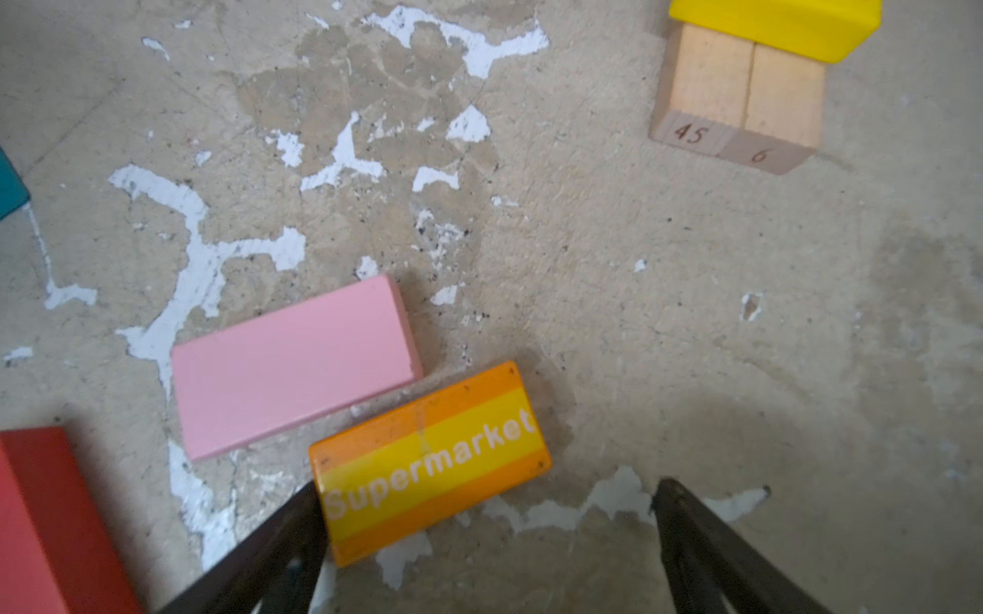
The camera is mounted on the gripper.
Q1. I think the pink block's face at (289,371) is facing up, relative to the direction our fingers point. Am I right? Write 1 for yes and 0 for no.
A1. 1

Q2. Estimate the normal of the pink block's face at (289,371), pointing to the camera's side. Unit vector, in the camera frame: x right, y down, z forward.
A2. x=0.04, y=-0.20, z=-0.98

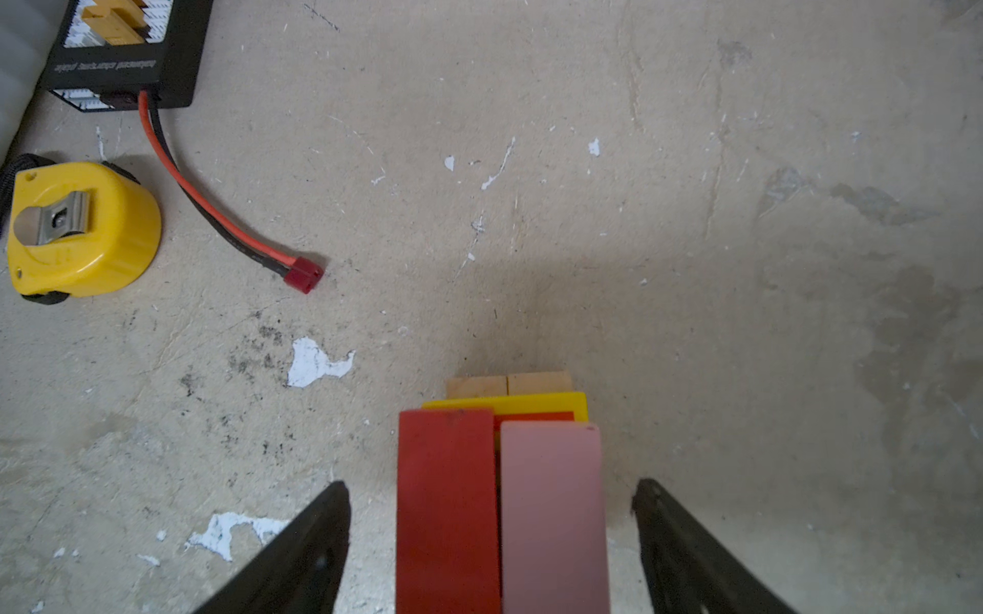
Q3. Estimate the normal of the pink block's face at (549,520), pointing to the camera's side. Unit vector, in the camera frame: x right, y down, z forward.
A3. x=-0.08, y=-0.22, z=-0.97

